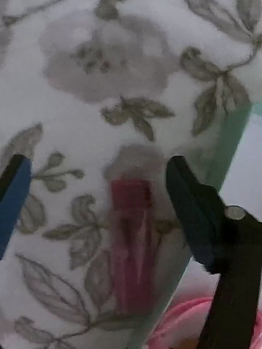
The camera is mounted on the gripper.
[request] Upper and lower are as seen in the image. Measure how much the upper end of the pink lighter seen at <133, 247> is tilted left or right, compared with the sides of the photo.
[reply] 1° left
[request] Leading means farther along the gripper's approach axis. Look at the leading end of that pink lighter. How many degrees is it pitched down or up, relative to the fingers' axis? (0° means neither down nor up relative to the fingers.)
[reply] 62° up
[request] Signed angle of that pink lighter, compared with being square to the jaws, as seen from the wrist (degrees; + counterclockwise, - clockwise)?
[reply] 3
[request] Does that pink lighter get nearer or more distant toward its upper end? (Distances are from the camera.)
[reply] nearer
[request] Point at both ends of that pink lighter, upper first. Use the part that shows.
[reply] <131, 179> and <134, 314>
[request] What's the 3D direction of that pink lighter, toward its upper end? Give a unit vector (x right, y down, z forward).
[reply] (-0.05, -0.99, -0.10)
